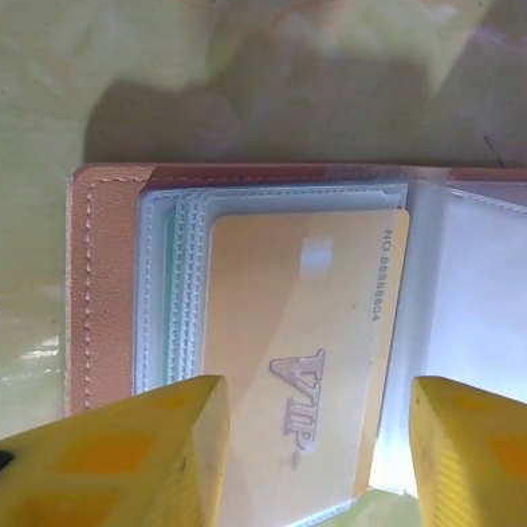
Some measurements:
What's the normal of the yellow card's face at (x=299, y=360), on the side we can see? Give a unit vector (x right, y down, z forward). x=0.45, y=0.33, z=-0.83
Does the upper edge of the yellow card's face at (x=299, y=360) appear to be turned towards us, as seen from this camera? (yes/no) Yes.
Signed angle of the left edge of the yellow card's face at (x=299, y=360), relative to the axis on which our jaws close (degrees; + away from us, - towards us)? -33
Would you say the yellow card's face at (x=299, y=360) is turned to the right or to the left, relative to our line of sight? Right.
